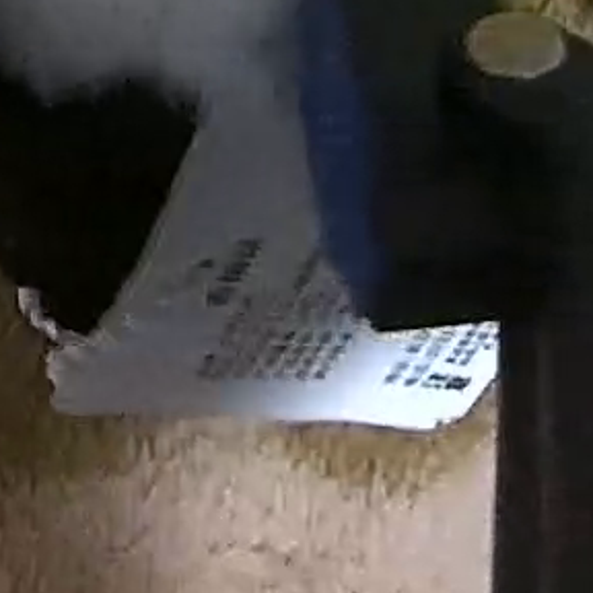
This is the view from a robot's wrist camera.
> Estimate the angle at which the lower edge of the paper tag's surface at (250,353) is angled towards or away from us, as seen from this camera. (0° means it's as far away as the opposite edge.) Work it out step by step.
Normal (right, down, forward): x=0.19, y=0.79, z=-0.58
Result: away from us by 56 degrees
